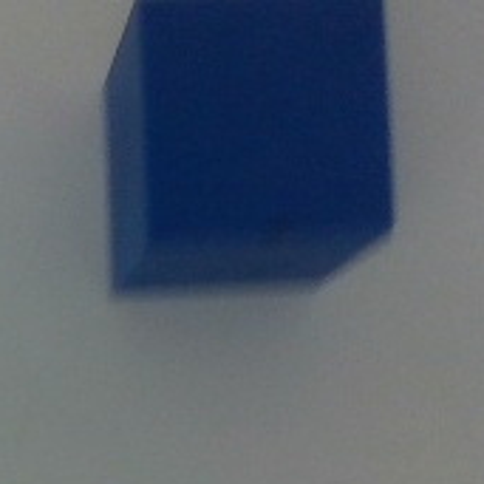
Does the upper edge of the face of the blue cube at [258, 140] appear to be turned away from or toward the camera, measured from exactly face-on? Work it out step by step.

Normal (right, down, forward): x=0.20, y=-0.25, z=-0.95
Result: away from the camera

